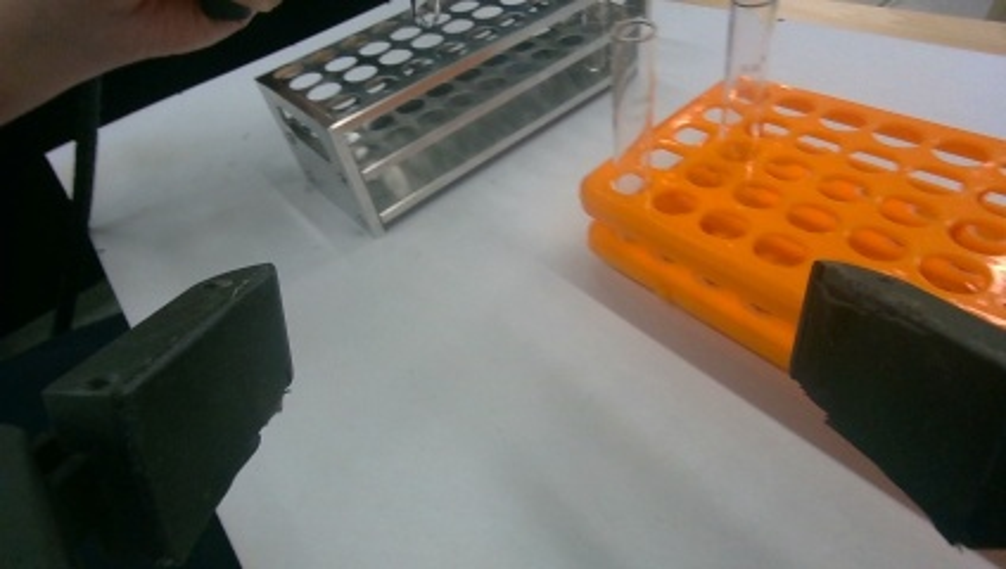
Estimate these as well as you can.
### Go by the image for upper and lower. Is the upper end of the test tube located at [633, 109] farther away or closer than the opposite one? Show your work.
Ends: upper [634, 18]; lower [631, 193]
Axis, lower to upper (right, down, forward): [-0.17, -0.65, -0.74]
Result: Closer

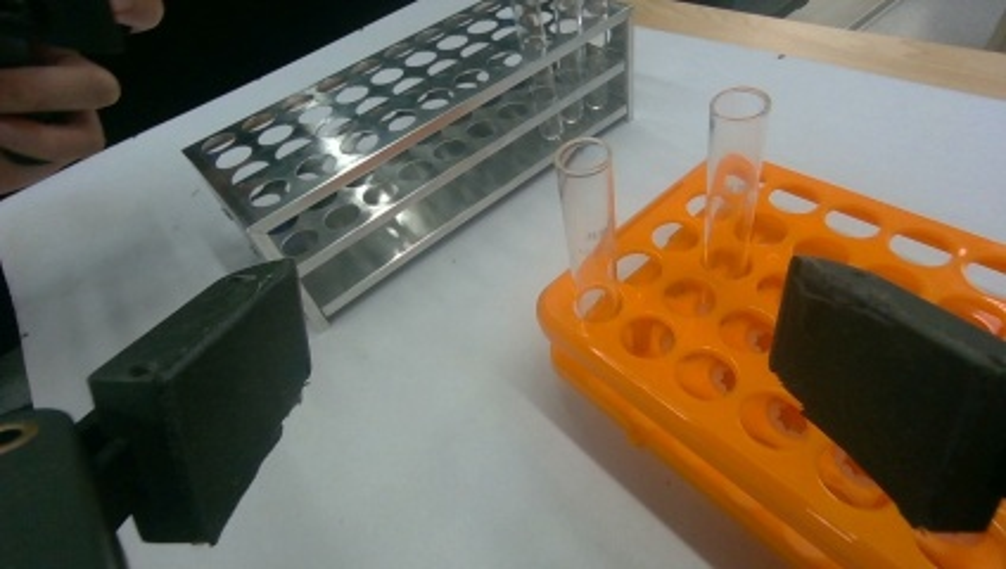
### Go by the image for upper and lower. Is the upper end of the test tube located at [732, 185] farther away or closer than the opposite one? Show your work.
Ends: upper [742, 88]; lower [723, 276]
Axis, lower to upper (right, down, forward): [-0.27, -0.57, -0.77]
Result: Closer

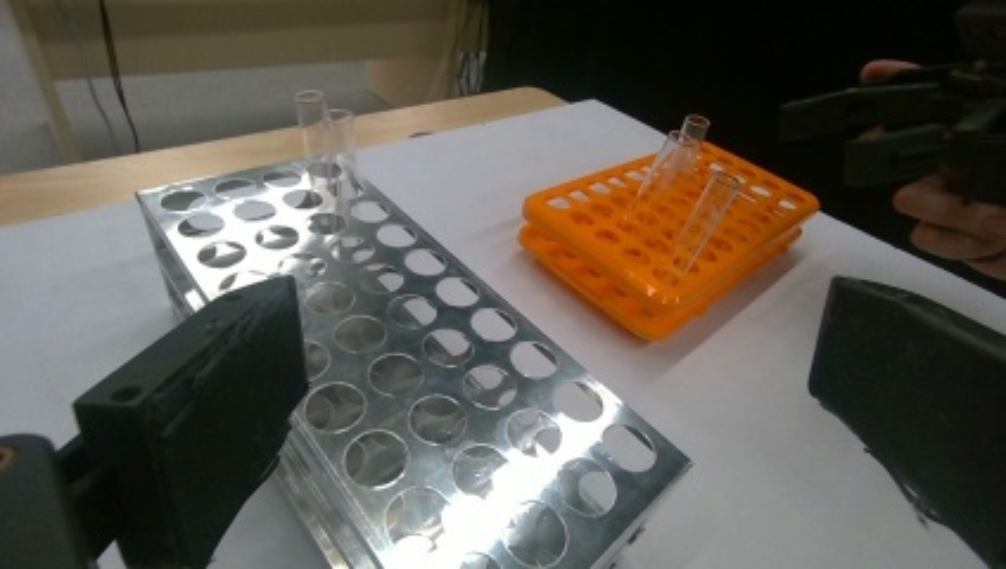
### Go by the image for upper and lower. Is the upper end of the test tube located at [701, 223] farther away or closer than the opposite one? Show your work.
Ends: upper [730, 174]; lower [673, 270]
Axis, lower to upper (right, down, forward): [0.21, -0.71, -0.68]
Result: Closer

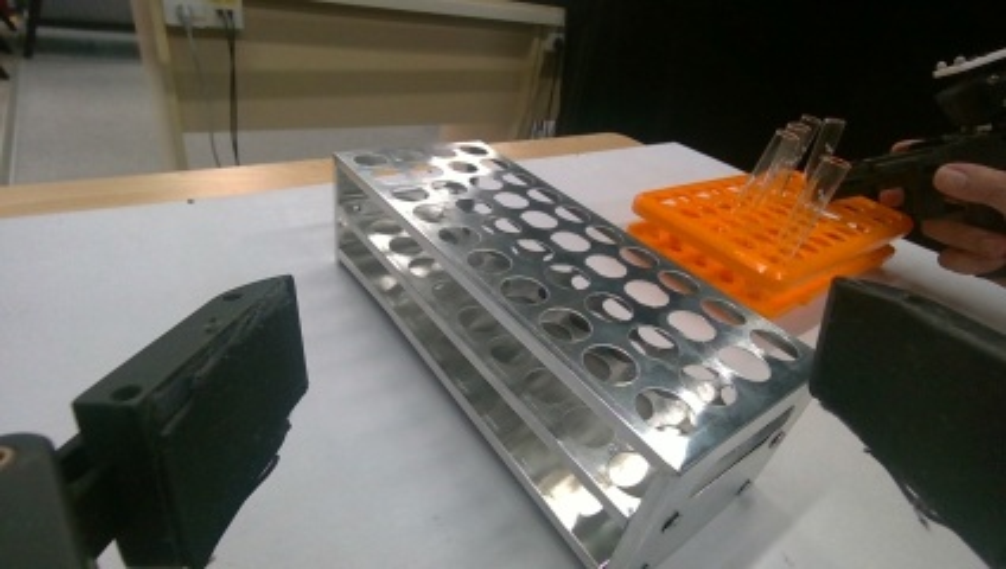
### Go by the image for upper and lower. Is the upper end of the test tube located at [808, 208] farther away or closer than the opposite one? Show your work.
Ends: upper [837, 157]; lower [781, 256]
Axis, lower to upper (right, down, forward): [0.20, -0.82, -0.54]
Result: Closer

